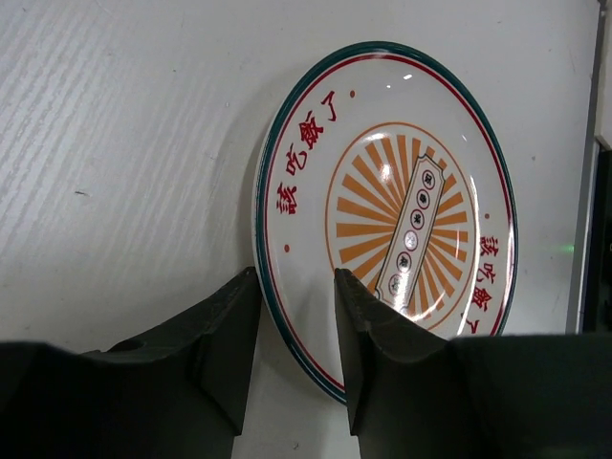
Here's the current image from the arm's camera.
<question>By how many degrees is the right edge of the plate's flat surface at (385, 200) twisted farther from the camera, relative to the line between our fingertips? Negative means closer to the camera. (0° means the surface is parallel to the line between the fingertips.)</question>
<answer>31</answer>
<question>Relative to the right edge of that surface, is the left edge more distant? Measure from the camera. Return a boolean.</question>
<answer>false</answer>
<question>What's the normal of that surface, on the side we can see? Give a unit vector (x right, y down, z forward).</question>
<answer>(0.50, -0.03, -0.86)</answer>
